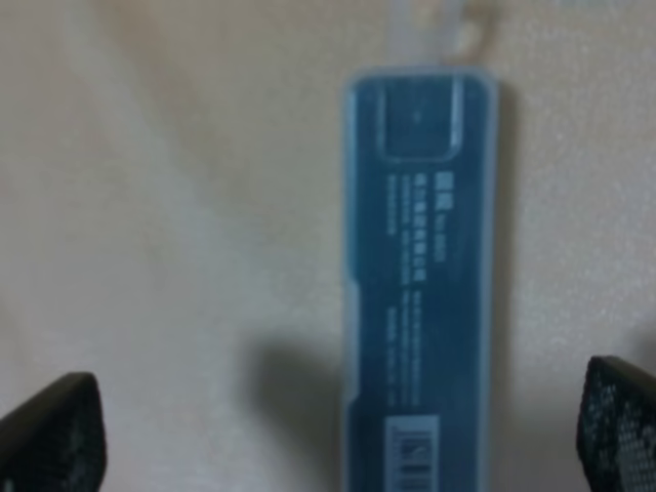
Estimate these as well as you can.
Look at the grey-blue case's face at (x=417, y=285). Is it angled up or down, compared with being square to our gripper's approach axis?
Up

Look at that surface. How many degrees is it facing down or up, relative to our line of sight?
Down by 12°

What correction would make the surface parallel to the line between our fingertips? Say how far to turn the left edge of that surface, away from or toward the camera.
Turn it toward the camera by 3°

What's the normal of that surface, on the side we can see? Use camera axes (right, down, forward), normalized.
(-0.03, 0.14, -0.99)

